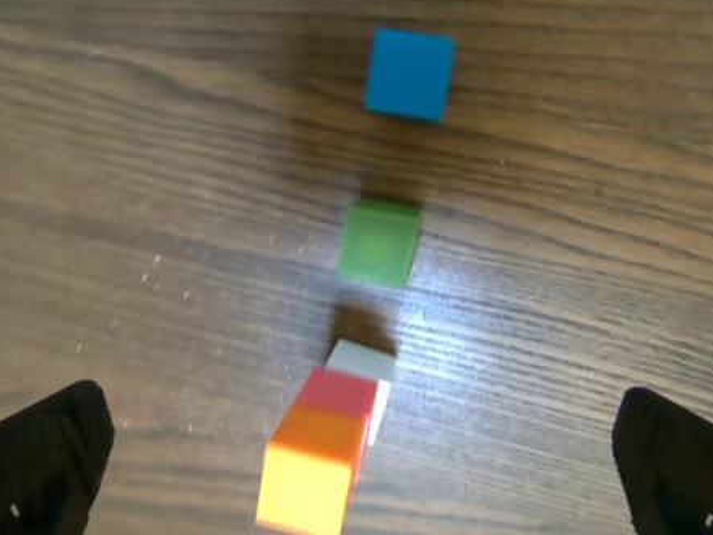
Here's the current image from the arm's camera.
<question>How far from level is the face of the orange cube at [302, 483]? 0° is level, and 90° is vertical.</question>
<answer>7 degrees</answer>
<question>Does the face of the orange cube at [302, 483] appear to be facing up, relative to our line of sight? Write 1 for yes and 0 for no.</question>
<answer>0</answer>
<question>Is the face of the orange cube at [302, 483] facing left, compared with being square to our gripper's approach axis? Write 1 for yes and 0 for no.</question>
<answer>1</answer>
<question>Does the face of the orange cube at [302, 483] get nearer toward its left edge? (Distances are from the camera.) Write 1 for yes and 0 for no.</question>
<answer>0</answer>
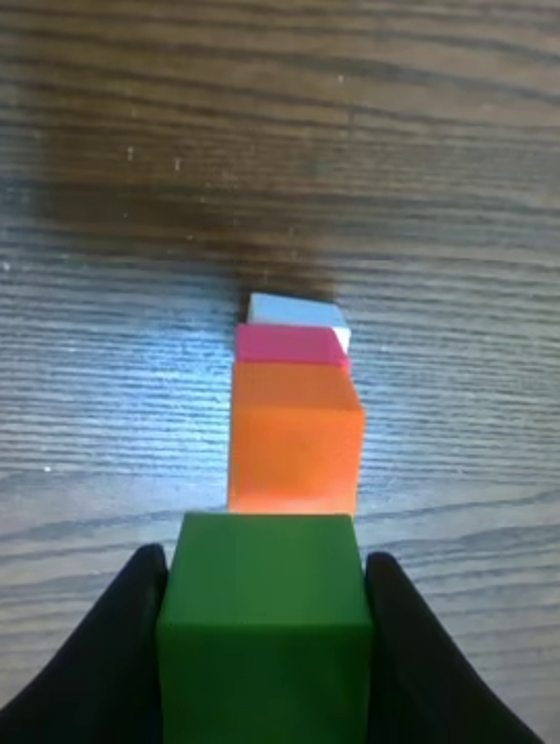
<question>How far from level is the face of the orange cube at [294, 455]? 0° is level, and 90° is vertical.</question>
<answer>11 degrees</answer>
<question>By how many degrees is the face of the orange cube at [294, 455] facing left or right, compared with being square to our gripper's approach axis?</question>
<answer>3 degrees right</answer>
